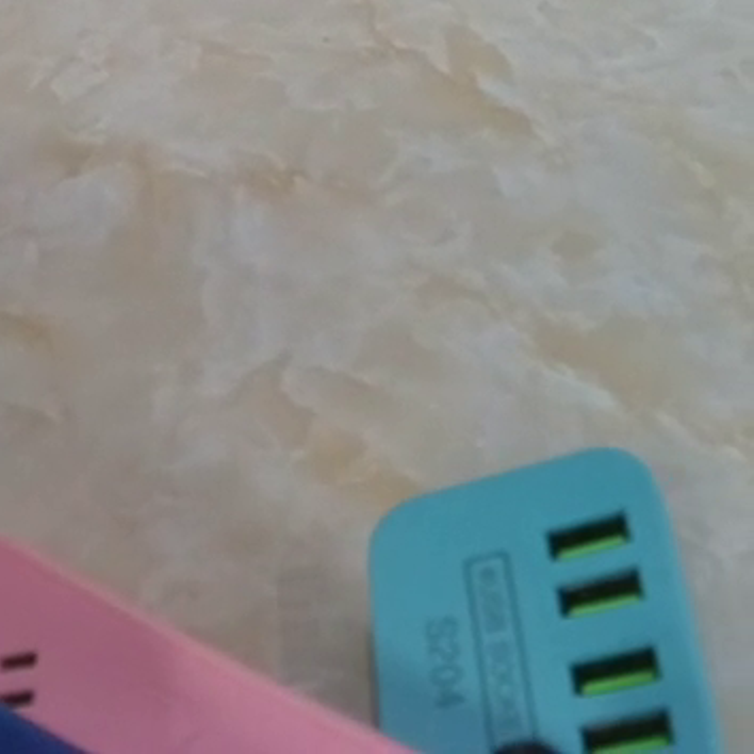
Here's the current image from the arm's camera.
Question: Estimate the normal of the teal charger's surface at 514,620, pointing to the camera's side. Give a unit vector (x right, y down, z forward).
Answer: [-0.26, -0.37, -0.89]

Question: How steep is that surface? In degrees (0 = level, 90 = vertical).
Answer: 20°

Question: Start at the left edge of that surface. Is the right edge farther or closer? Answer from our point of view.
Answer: closer

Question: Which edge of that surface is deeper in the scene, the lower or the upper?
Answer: the upper edge

